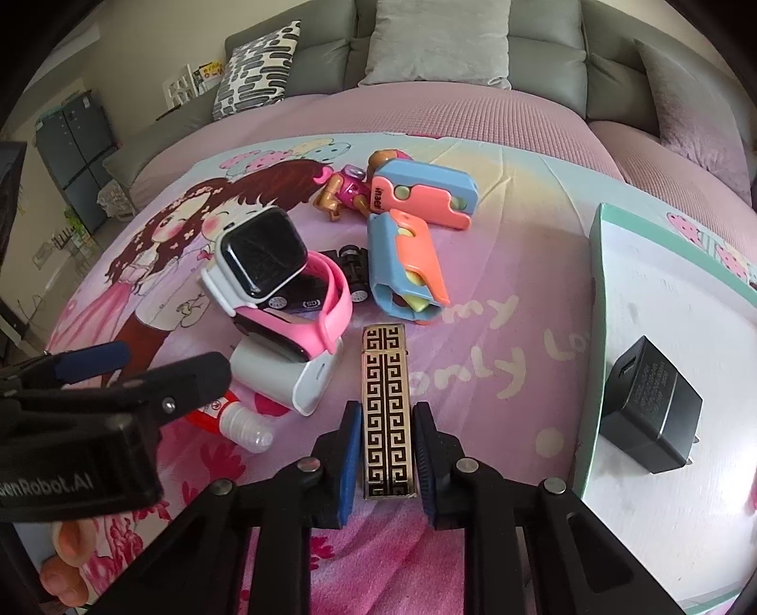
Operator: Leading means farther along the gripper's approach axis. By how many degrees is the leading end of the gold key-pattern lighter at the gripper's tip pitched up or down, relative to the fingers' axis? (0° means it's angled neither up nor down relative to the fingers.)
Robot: Up by 41 degrees.
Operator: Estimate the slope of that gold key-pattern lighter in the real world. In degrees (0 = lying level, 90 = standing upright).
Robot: 1 degree.
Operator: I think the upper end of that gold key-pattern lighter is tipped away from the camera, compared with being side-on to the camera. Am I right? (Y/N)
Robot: Y
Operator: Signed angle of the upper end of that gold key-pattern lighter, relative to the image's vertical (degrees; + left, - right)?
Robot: 3
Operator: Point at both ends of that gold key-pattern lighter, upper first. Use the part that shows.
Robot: (382, 323) and (390, 498)
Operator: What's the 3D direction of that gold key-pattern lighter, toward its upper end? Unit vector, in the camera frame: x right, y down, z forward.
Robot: (-0.03, -0.78, 0.63)
